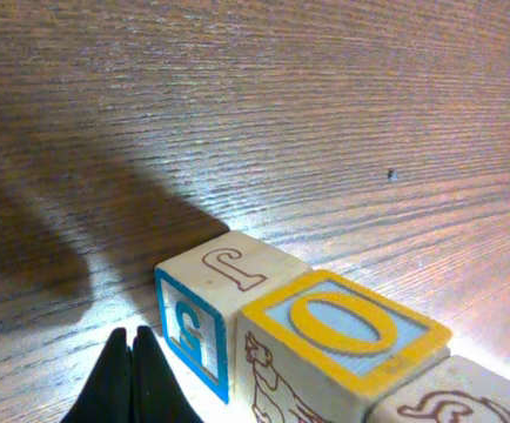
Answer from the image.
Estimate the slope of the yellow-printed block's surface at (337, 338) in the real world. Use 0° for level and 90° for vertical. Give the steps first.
Normal (right, down, forward): (0.03, -0.90, -0.43)
Up: (0.72, 0.28, -0.63)
Result: 88 deg.
